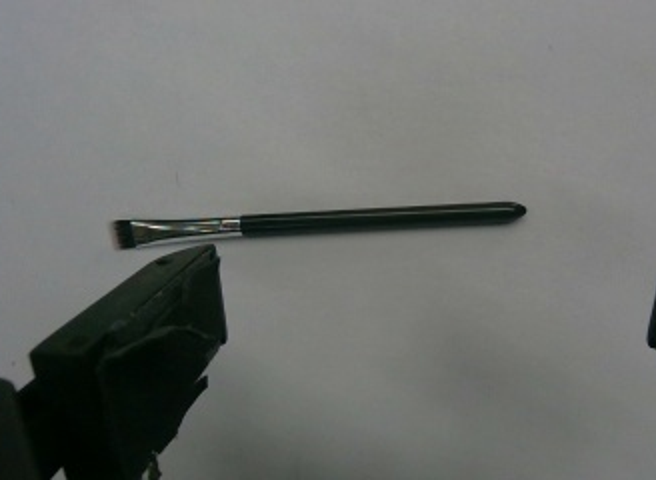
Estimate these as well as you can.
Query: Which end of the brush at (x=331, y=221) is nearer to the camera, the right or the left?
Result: the right end
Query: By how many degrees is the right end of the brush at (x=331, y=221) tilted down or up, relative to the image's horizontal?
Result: 3° up
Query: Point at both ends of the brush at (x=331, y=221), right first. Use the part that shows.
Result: (x=525, y=210) and (x=113, y=234)
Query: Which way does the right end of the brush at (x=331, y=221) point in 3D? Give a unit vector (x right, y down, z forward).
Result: [0.99, -0.06, -0.16]
